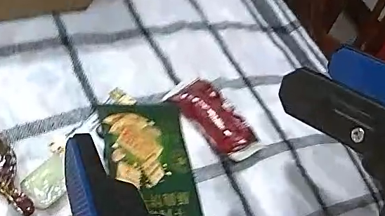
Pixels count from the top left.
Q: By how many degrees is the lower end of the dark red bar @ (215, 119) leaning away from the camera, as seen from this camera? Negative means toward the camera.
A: -8
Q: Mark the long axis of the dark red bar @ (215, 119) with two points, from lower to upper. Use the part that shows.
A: (248, 157) and (180, 81)
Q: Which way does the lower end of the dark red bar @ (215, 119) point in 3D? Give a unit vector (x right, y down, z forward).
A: x=0.67, y=0.72, z=-0.18
